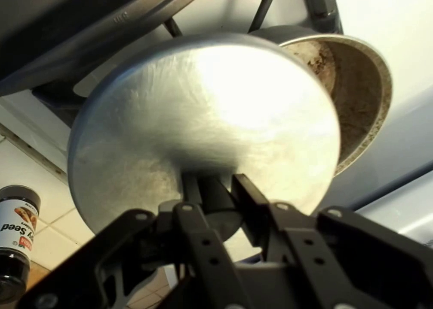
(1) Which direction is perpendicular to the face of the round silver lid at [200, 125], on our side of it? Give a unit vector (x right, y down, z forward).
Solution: [0.25, 0.51, -0.82]
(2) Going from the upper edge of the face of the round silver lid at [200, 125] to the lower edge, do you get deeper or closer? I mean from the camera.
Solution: deeper
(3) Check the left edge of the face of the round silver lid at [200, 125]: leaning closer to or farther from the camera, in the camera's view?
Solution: closer
